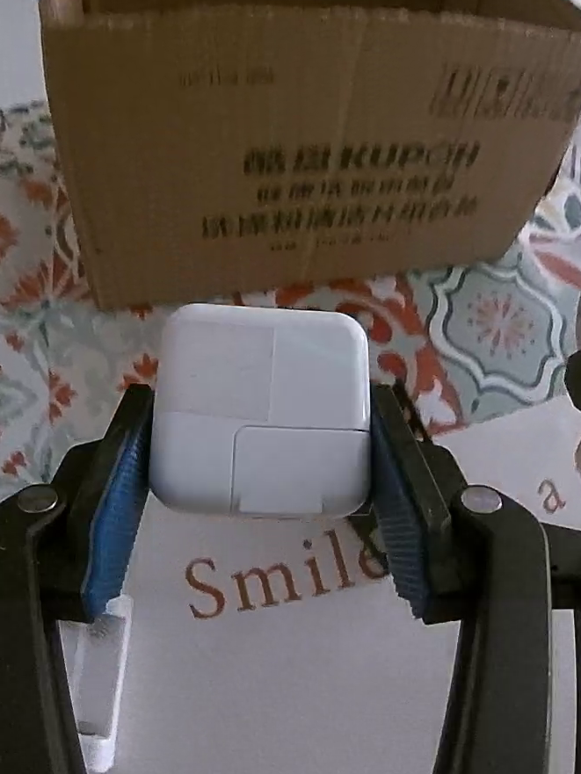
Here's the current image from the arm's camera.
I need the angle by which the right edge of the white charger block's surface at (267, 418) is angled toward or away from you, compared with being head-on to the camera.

Away by 5 degrees

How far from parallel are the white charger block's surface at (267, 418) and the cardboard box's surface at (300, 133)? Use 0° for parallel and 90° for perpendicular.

79 degrees

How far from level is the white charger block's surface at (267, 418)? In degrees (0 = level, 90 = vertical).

12 degrees

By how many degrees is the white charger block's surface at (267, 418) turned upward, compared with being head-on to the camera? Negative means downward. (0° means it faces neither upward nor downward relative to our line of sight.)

11

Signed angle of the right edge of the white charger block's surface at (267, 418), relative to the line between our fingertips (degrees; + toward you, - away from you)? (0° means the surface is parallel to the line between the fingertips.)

-3

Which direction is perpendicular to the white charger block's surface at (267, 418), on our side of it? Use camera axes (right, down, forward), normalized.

(0.12, -0.25, -0.96)

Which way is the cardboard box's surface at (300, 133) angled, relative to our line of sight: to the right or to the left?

Right

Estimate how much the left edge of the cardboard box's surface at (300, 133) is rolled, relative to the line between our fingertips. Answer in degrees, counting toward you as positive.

11

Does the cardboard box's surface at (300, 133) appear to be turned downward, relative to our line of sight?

Yes

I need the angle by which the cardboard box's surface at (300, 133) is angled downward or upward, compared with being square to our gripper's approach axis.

Down by 37 degrees

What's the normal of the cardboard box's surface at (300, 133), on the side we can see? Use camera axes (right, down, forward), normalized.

(0.23, 0.89, -0.39)

